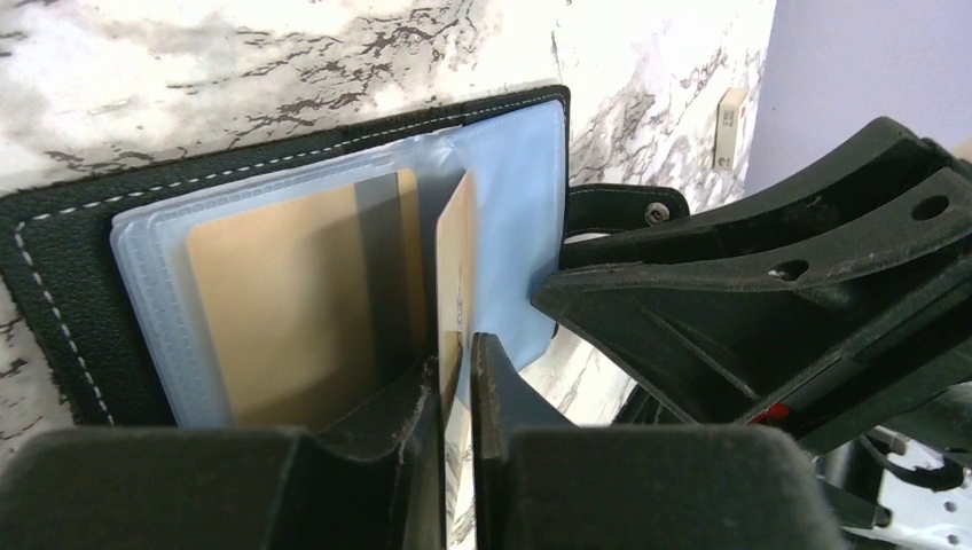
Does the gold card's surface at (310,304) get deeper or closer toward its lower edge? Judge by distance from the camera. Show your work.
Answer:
Normal (right, down, forward): [0.79, 0.25, -0.56]
Result: Deeper.
